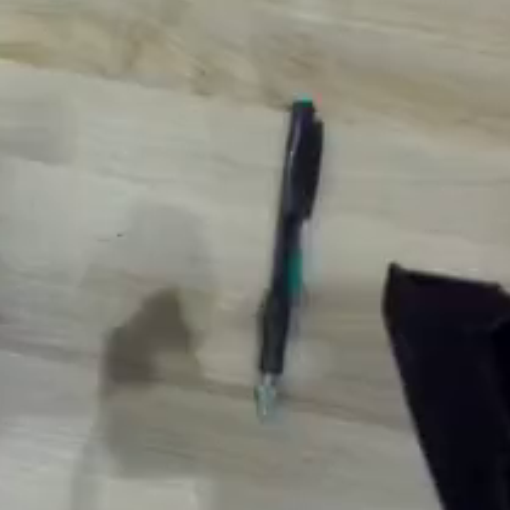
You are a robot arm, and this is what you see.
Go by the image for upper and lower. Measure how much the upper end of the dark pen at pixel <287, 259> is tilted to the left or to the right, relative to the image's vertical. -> to the right by 9°
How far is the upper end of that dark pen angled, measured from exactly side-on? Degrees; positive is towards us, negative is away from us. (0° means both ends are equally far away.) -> -8
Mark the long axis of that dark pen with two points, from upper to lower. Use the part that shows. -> <311, 101> and <262, 418>
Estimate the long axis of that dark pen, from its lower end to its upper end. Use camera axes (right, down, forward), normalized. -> [0.16, -0.98, 0.13]
